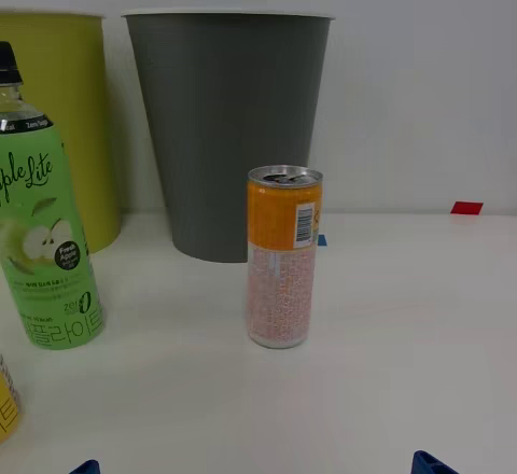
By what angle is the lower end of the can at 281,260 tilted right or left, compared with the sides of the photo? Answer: 4 degrees left
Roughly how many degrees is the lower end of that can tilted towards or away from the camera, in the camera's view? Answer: 27 degrees away from the camera
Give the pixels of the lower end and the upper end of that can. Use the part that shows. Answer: 274,347 and 289,165
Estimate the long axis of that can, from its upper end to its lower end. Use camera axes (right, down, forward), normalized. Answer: (-0.04, 0.92, 0.39)
